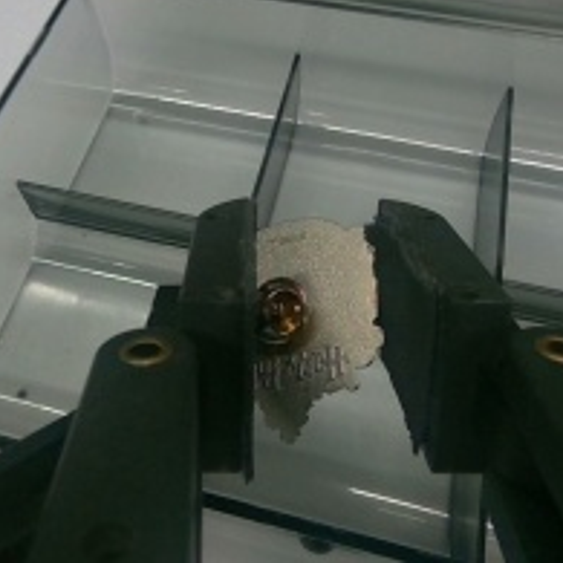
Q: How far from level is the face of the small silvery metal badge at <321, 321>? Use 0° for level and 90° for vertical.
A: 11°
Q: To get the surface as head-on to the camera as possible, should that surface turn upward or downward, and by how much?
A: turn it 13° down
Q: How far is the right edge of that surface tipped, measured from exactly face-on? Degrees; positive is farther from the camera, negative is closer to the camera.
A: 4
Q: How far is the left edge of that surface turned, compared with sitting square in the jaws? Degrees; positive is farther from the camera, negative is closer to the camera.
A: 2
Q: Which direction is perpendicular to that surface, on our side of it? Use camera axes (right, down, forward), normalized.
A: [0.01, -0.28, -0.96]
